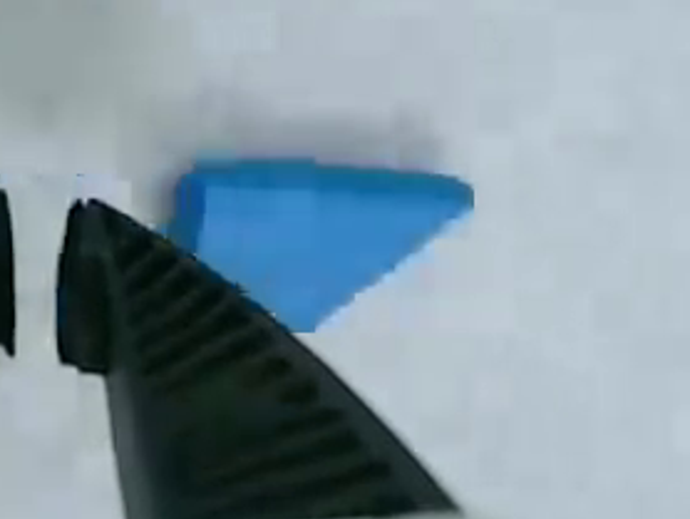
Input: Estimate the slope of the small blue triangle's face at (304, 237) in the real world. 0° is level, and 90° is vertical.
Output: 5°
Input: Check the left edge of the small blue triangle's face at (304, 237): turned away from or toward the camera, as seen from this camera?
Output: Toward
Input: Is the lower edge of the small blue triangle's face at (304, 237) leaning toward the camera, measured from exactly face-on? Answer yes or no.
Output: No
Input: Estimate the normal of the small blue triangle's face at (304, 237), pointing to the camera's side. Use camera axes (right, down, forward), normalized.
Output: (0.28, 0.50, -0.82)
